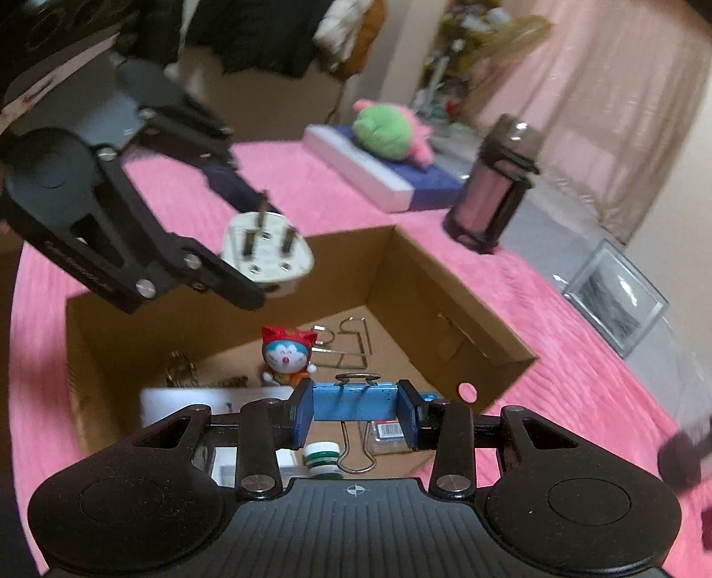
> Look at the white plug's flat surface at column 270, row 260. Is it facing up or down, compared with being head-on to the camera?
Up.
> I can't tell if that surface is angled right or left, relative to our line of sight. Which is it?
Right.
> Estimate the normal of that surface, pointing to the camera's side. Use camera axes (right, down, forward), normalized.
x=0.54, y=-0.17, z=-0.82
